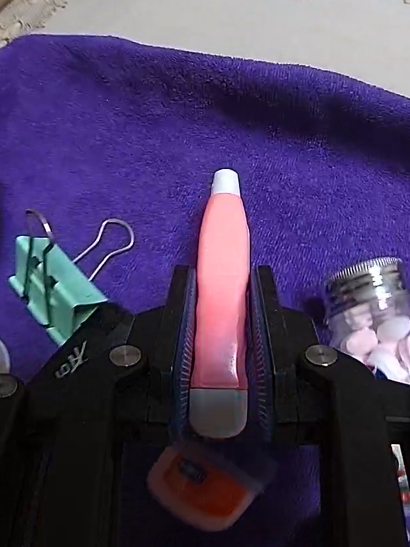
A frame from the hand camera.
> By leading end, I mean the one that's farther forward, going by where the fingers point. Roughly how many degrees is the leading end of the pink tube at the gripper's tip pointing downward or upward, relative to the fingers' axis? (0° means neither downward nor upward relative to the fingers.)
Up by 33 degrees
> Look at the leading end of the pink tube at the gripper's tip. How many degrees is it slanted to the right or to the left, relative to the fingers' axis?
Right by 2 degrees
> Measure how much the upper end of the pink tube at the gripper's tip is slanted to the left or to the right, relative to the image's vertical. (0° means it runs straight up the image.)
Right by 2 degrees
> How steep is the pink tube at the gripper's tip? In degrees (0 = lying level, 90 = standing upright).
9 degrees
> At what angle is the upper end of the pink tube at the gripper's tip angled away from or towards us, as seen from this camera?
Away by 26 degrees
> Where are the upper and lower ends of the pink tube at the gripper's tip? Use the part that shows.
<226, 169> and <217, 438>
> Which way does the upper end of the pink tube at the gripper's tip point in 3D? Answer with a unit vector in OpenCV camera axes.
x=0.05, y=-0.88, z=0.47
